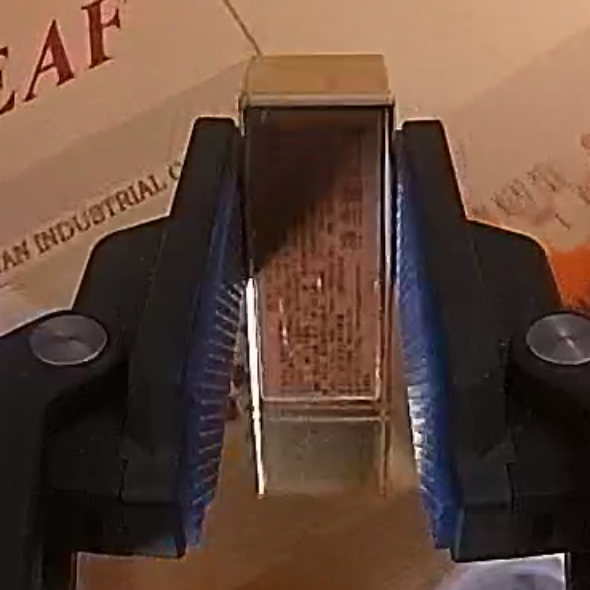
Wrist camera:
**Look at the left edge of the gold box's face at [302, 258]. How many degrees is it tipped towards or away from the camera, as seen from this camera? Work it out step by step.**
Normal (right, down, forward): [-0.06, 0.36, -0.93]
Result: 3 degrees away

